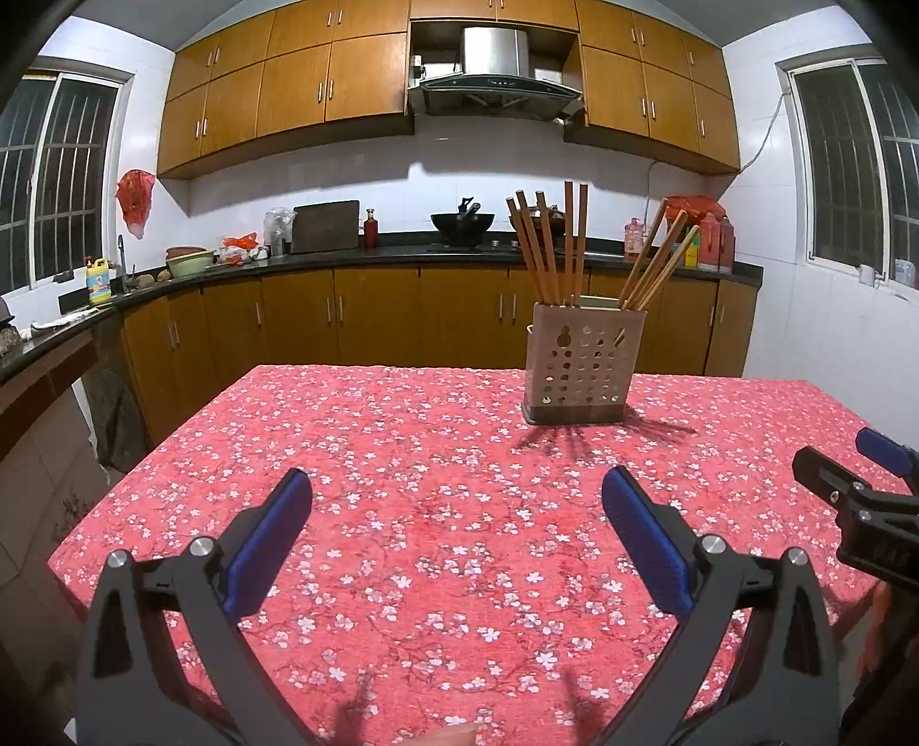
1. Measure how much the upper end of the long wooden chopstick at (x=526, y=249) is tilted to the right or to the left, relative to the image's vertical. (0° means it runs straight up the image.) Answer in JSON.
{"direction": "left", "degrees": 18}
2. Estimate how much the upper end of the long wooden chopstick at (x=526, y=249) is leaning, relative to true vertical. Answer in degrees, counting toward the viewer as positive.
22
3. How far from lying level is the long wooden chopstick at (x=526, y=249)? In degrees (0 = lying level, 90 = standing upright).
61 deg.
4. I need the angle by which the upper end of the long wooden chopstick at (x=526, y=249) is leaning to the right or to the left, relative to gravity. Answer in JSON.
{"direction": "left", "degrees": 20}
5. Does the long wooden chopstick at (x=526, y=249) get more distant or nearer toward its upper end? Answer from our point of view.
Nearer.
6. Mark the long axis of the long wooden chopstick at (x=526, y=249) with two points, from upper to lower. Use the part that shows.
(x=508, y=197) and (x=542, y=302)
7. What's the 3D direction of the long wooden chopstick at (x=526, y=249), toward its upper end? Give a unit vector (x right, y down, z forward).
(-0.37, -0.70, -0.61)
